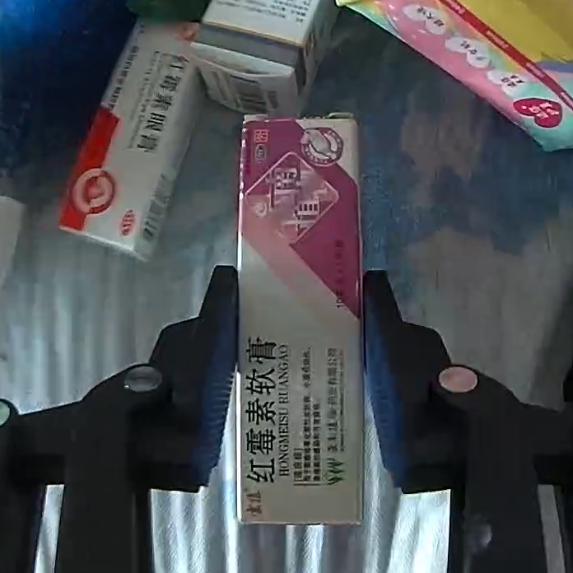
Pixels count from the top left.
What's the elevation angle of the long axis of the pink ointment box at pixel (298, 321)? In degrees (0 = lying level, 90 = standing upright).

2°

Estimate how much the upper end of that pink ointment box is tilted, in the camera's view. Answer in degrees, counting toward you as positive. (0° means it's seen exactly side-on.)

-4

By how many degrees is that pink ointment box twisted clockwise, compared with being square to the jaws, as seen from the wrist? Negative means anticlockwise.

1

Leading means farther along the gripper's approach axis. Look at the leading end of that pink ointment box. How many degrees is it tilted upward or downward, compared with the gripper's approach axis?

Up by 53°

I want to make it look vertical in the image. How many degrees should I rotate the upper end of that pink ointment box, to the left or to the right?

Turn it left by 1°

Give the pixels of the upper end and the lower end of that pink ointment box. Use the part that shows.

(301, 114) and (295, 526)

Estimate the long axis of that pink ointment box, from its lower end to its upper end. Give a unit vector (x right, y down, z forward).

[0.02, -0.99, 0.13]

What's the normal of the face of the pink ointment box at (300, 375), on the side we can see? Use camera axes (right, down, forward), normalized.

[-0.05, -0.14, -0.99]

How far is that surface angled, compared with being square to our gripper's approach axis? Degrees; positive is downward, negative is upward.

-38

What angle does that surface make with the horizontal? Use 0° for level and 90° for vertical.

4°

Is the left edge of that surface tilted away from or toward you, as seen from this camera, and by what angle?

Away by 1°

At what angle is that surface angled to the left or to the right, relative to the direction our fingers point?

Left by 2°

